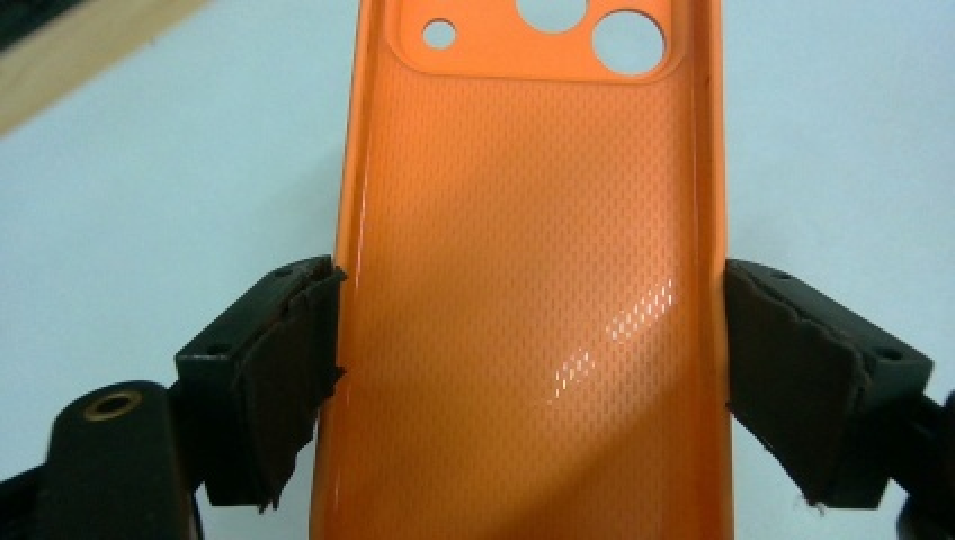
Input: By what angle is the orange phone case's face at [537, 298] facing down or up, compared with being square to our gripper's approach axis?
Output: 26° up
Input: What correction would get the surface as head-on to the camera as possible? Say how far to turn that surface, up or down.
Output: turn it 6° down
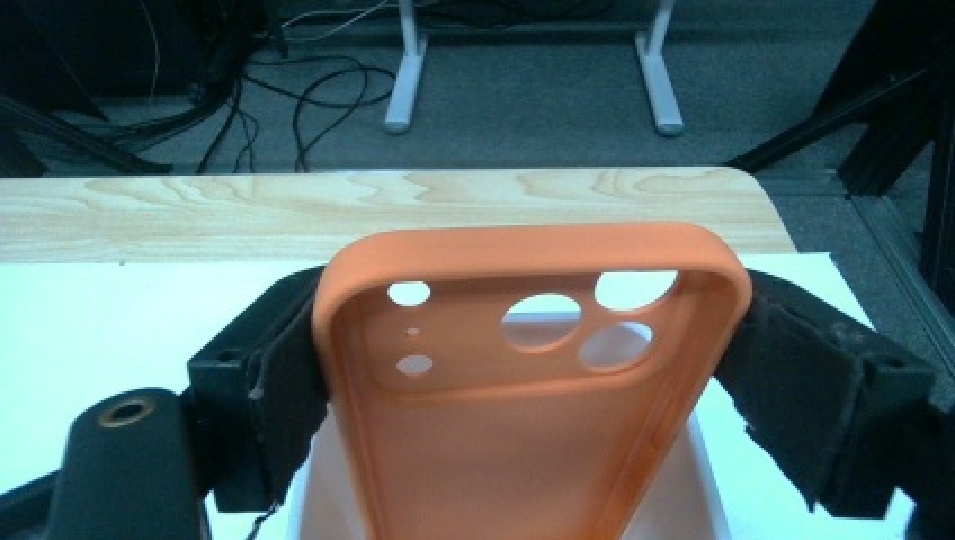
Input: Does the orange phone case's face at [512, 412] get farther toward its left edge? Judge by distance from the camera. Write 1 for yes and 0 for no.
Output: 0
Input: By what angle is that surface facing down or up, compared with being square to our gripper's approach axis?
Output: 15° down
